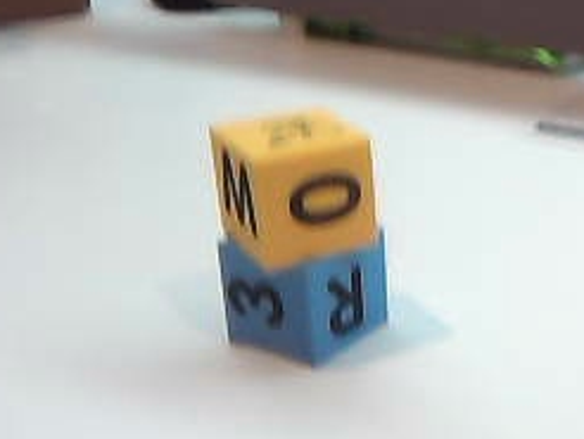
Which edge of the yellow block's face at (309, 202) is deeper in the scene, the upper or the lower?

Lower.

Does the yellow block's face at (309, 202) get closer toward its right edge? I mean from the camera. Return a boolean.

False

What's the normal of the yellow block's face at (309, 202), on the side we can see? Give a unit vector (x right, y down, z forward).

(0.41, 0.37, -0.83)

